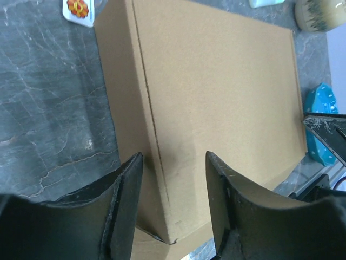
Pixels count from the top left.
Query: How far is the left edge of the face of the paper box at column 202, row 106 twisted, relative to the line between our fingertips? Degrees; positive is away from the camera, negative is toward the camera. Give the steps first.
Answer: Normal (right, down, forward): (0.61, -0.05, -0.79)
Line between the fingertips: (1.00, -0.01, -0.02)
Result: -39
